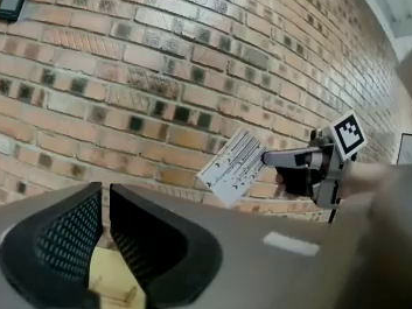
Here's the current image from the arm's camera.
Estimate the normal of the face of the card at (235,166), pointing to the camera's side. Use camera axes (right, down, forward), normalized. (0.11, 0.13, -0.99)
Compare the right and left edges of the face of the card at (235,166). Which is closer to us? left
